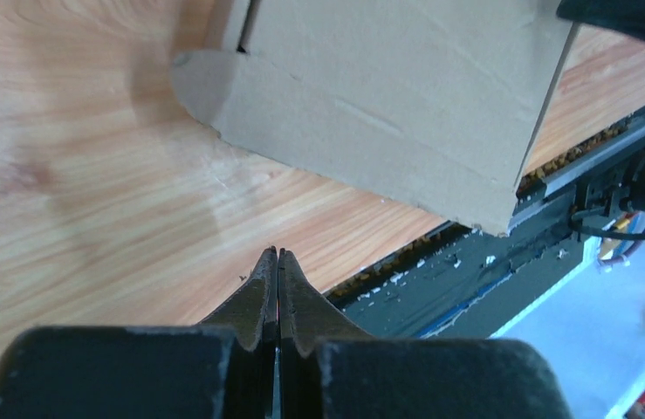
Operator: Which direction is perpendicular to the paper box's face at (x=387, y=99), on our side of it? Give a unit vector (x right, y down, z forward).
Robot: x=0.61, y=0.16, z=-0.78
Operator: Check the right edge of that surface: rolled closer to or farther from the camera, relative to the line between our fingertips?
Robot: Farther
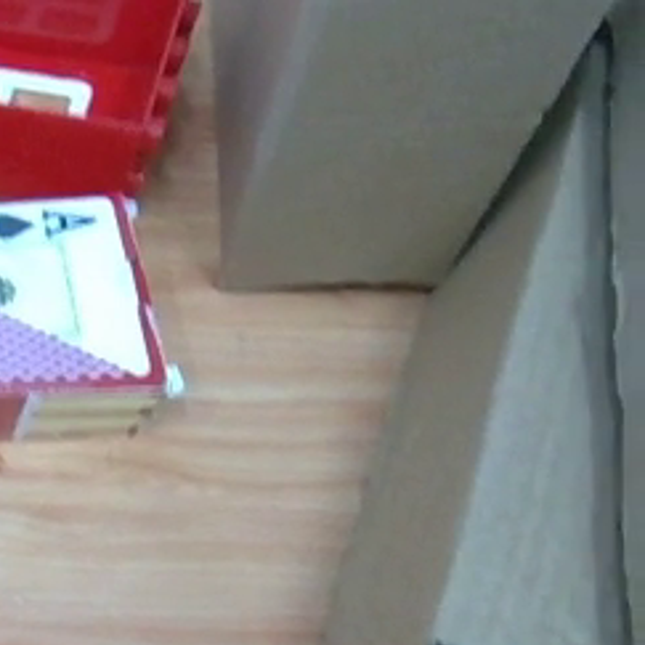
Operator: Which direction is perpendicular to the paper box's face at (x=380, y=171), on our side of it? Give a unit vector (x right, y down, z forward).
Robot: x=0.12, y=0.74, z=-0.66
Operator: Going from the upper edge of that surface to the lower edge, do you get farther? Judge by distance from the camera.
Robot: Yes
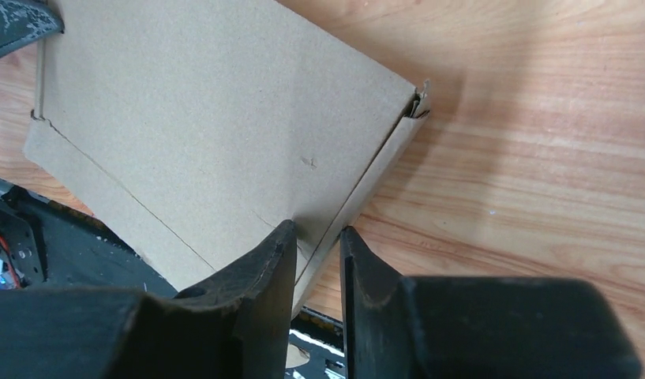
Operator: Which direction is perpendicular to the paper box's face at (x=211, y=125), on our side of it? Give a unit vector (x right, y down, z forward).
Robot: x=-0.47, y=0.26, z=-0.84
